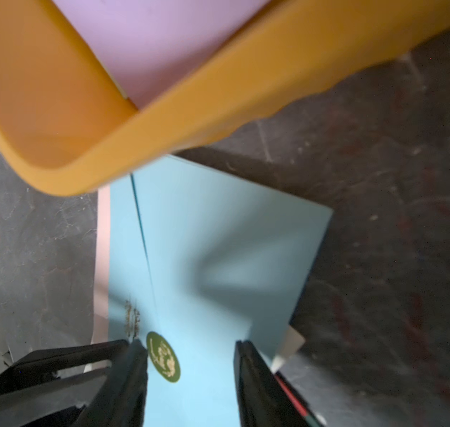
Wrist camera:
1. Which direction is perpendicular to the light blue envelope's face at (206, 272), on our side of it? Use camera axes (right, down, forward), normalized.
[-0.49, 0.19, -0.85]
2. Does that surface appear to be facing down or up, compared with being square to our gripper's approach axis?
up
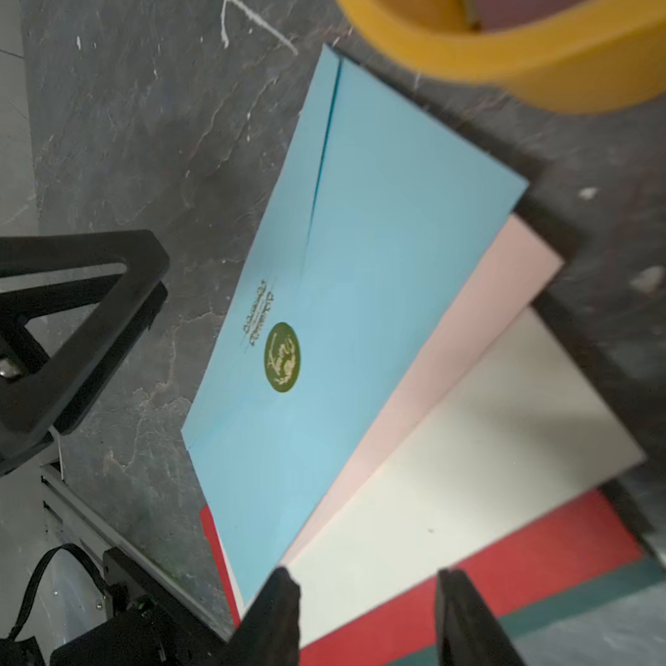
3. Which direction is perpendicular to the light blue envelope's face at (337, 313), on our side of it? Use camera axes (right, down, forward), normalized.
[-0.70, 0.04, -0.71]
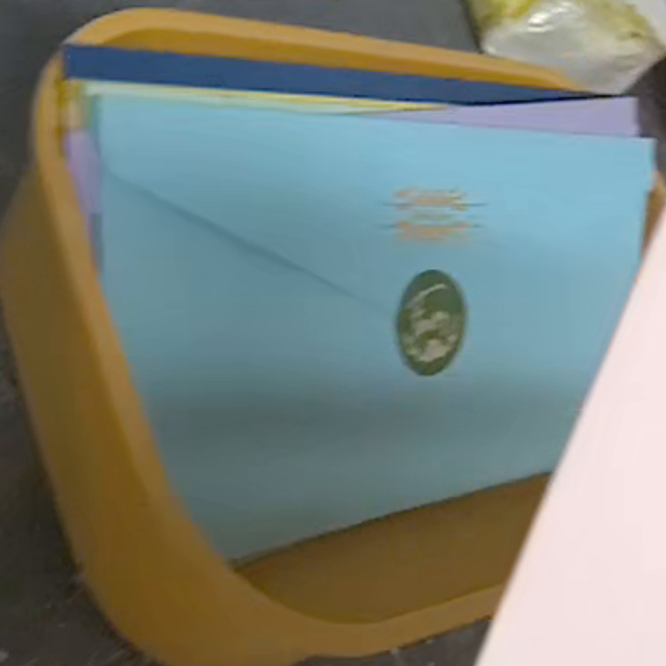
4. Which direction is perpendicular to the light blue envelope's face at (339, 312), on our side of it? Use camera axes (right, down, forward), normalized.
[0.63, 0.11, -0.77]
